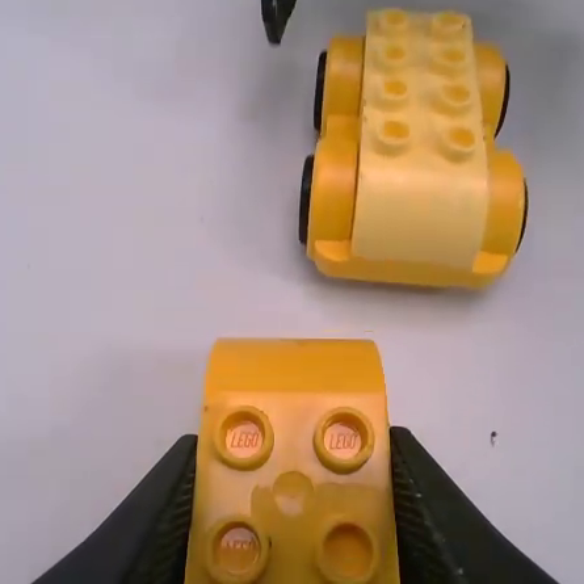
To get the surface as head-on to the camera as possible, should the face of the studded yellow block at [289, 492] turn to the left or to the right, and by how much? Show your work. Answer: Normal (right, down, forward): x=0.03, y=-0.42, z=-0.91
Result: turn it 1 deg left
